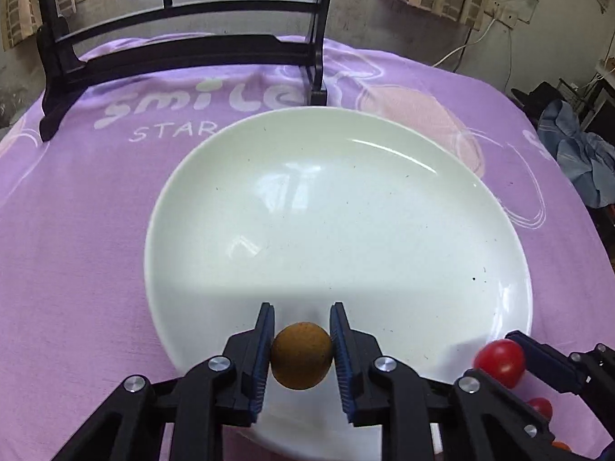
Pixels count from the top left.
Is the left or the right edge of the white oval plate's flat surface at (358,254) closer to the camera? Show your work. Normal (right, down, forward): x=0.13, y=-0.54, z=-0.83
Result: the left edge
